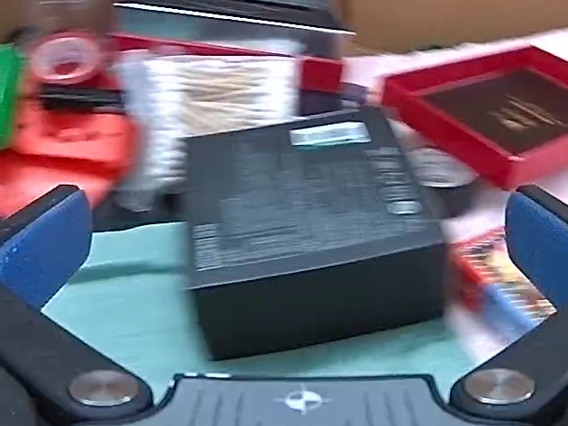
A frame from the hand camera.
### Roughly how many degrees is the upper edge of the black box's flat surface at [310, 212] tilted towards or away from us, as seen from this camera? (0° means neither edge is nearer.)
47 deg away

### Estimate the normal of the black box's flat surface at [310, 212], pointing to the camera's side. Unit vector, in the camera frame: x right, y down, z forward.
(-0.12, -0.73, -0.67)

